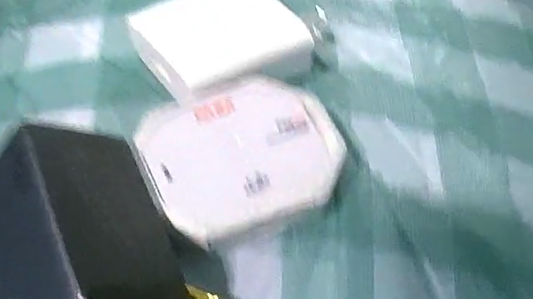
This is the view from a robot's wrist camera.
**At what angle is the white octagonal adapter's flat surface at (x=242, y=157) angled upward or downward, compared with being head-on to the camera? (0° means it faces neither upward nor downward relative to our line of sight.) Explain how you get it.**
Normal (right, down, forward): x=0.03, y=-0.51, z=-0.86
Result: up by 30 degrees

